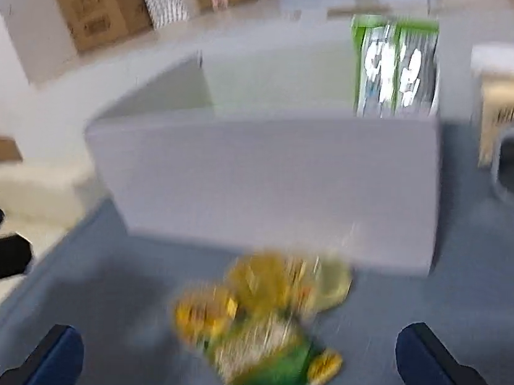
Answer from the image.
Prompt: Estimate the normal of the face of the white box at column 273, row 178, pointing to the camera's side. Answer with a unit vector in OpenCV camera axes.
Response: [-0.40, 0.59, -0.70]

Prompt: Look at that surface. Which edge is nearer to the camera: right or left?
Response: right

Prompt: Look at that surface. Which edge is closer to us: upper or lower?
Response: upper

